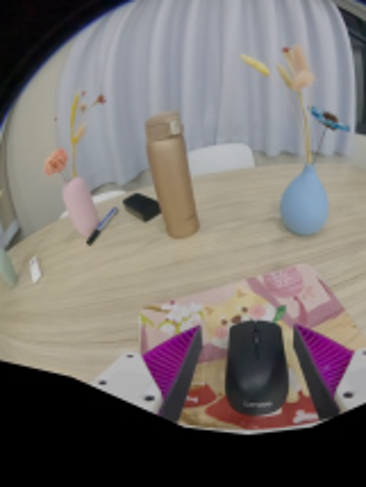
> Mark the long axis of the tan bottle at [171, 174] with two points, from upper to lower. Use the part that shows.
[162, 113] and [185, 236]
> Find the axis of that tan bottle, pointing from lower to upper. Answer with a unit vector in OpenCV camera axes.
[-0.22, -0.77, -0.60]
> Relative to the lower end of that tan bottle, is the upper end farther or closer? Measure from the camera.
Closer
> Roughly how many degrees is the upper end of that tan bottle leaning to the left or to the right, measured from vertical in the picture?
Left by 10°
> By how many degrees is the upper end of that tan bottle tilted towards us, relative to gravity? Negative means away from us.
0
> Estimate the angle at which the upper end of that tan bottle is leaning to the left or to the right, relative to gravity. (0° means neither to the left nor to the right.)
0°
